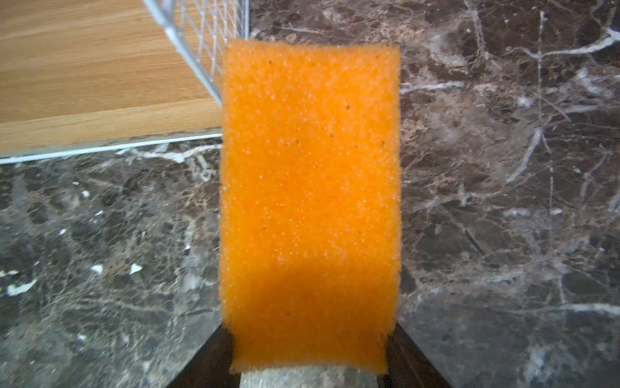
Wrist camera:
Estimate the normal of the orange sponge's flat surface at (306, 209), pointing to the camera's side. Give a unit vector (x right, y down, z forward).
(-0.02, -0.11, -0.99)
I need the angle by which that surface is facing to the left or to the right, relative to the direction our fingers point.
left by 3°
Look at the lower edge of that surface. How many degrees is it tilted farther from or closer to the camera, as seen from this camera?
closer by 3°
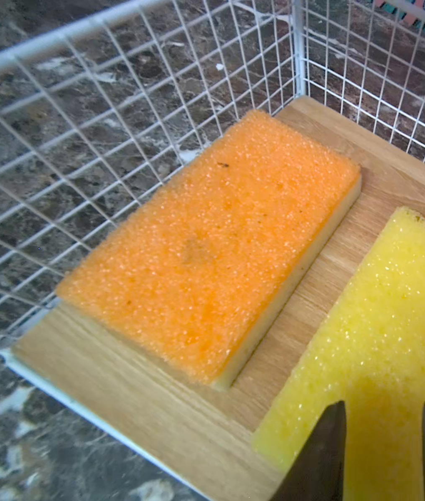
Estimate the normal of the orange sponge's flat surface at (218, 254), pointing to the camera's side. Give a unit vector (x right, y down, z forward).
(-0.29, -0.47, -0.83)
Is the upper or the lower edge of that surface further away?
upper
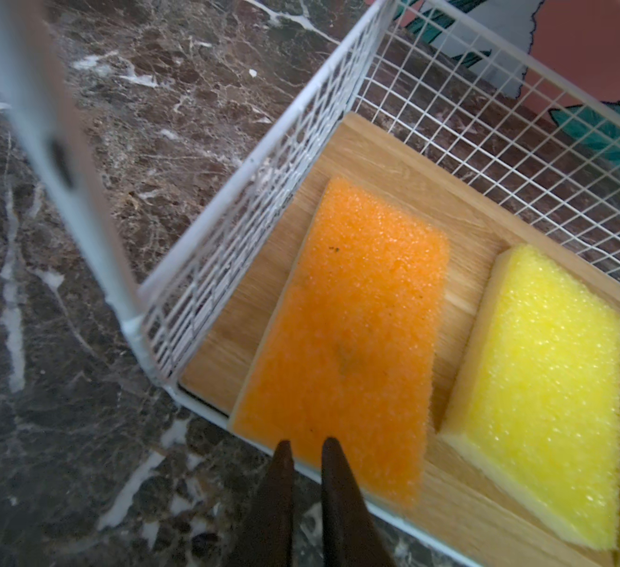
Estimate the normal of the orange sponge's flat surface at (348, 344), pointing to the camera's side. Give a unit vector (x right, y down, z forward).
(0.30, -0.41, -0.86)
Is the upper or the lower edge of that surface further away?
upper
